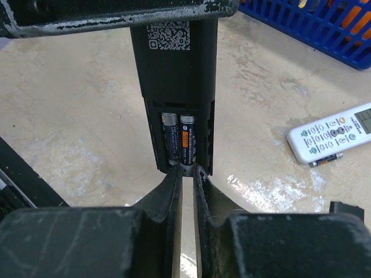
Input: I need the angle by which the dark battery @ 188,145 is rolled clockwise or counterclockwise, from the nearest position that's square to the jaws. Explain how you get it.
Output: Ends: upper 188,115; lower 188,176
Axis, lower to upper (right, down, forward): x=-0.01, y=-0.83, z=-0.56
Fingers: x=0.01, y=-0.76, z=0.65
Result: 0°.
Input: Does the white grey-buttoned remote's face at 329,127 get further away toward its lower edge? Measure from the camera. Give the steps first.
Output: Normal (right, down, forward): x=-0.12, y=-0.31, z=-0.94
Result: Nope.
